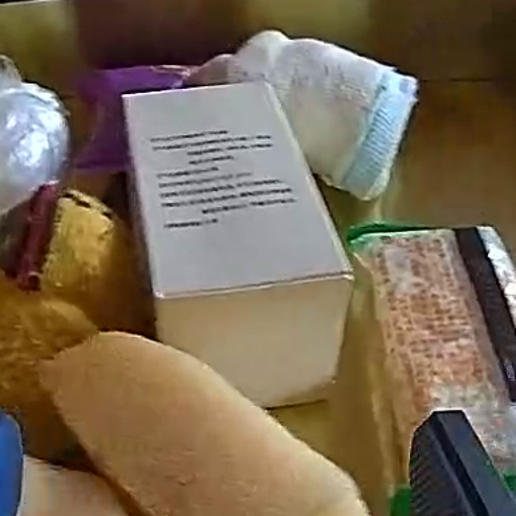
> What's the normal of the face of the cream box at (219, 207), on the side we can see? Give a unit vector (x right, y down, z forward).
x=0.04, y=-0.73, z=-0.69
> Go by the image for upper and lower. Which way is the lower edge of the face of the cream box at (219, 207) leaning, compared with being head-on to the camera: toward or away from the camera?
toward the camera
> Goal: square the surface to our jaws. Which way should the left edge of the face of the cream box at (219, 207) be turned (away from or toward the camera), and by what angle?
turn it toward the camera by 1°
